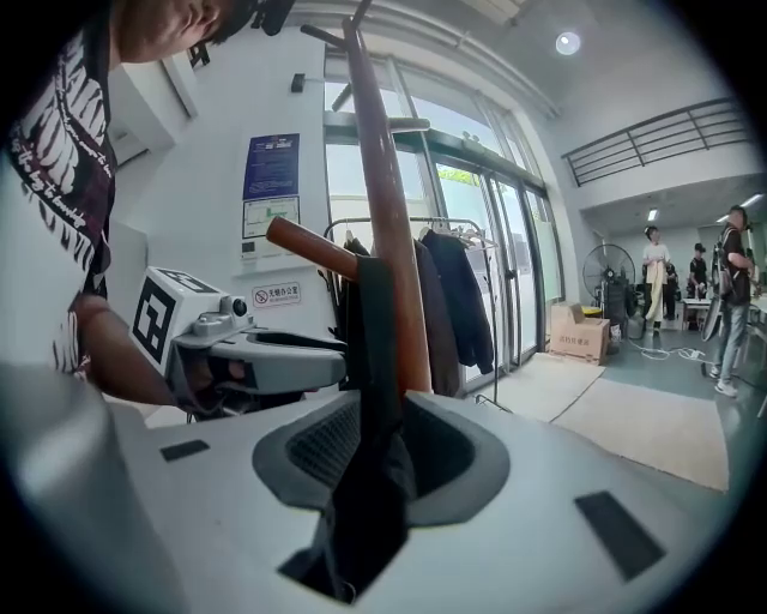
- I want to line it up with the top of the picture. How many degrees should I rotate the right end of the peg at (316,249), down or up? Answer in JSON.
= {"turn": "up", "degrees": 27}
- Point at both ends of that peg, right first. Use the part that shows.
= (360,272) and (269,226)
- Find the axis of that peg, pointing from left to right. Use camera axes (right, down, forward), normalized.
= (0.81, 0.37, 0.46)
